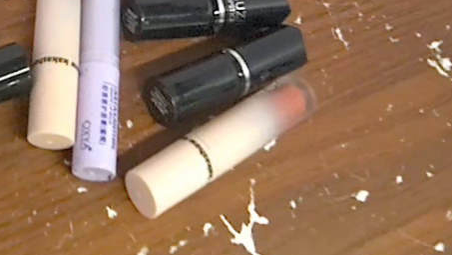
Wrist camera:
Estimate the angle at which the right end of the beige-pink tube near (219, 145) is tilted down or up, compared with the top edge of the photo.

33 deg up.

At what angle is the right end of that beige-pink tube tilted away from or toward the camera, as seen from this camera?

37 deg away.

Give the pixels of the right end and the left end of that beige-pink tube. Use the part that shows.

(310, 87) and (132, 201)

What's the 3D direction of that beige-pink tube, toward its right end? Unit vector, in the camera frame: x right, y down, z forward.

[0.68, -0.42, 0.60]

